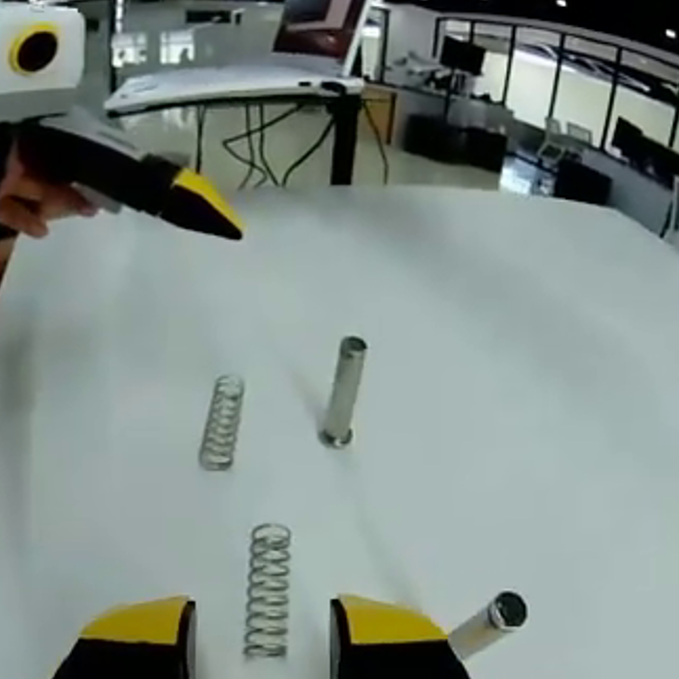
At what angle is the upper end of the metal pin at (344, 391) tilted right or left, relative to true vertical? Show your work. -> Ends: upper (356, 337); lower (331, 446)
Axis, lower to upper (right, down, forward): [0.16, -0.80, -0.58]
Up: [0.13, -0.81, -0.57]
Result: 1 deg right.
